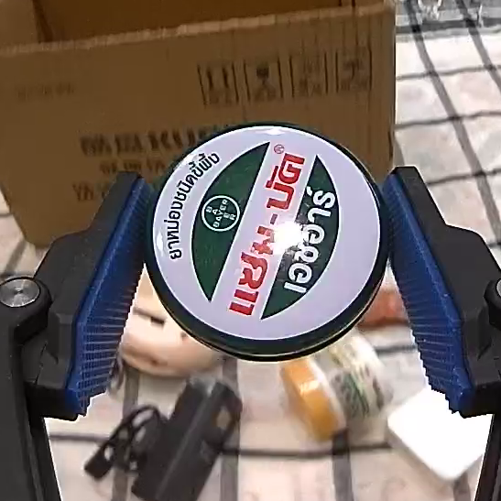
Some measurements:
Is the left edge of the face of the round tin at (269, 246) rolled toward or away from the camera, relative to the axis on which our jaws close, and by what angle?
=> 2 deg away.
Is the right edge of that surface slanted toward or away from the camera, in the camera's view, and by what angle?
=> 1 deg toward.
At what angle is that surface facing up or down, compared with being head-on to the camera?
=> 14 deg up.
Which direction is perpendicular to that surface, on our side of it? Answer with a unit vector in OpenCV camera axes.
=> (-0.05, -0.24, -0.97)
